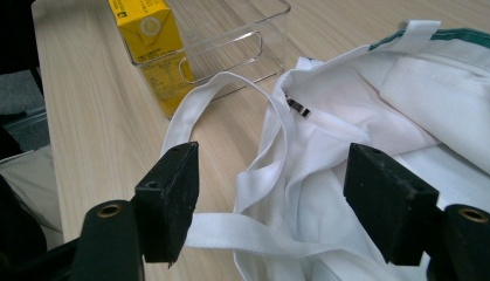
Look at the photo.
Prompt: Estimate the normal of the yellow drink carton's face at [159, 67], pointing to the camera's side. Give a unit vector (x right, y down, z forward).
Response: x=0.44, y=0.72, z=-0.53

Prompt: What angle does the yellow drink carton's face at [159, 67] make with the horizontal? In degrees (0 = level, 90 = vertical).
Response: 89°.

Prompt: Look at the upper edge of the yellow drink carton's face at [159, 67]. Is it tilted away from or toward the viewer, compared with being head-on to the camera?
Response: Toward.

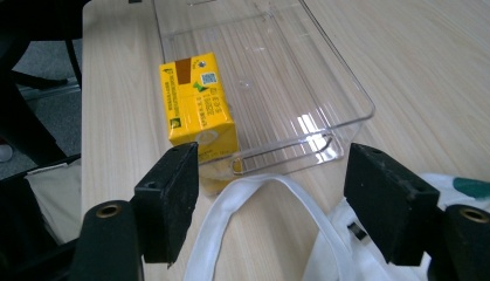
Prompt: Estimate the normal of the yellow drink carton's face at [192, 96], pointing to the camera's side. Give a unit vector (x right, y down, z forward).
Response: x=-0.07, y=-0.48, z=-0.87

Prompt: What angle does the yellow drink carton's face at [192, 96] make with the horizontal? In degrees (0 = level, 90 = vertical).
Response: 1°.

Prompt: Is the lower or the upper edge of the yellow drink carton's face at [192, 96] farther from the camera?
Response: Upper.

